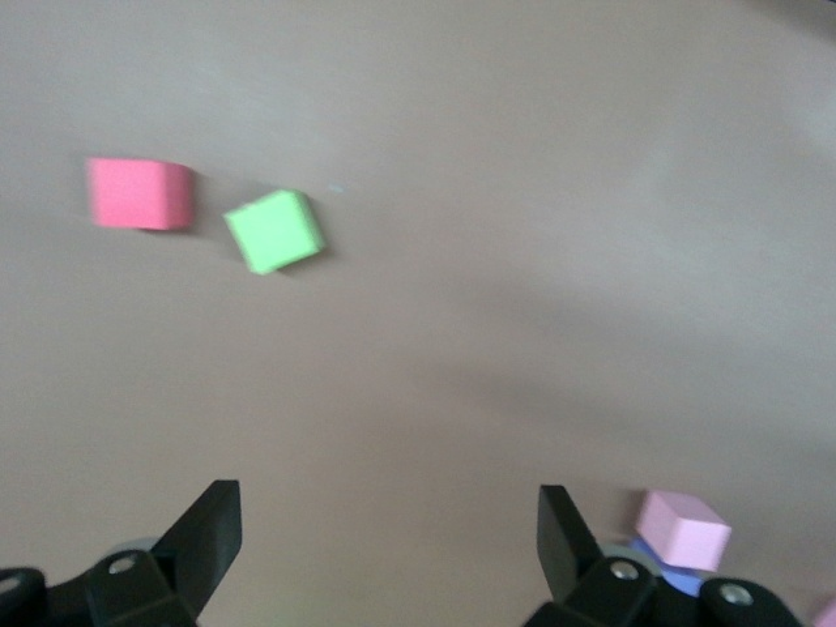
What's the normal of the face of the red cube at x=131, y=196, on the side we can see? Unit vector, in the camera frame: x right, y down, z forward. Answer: [0.03, 0.19, -0.98]
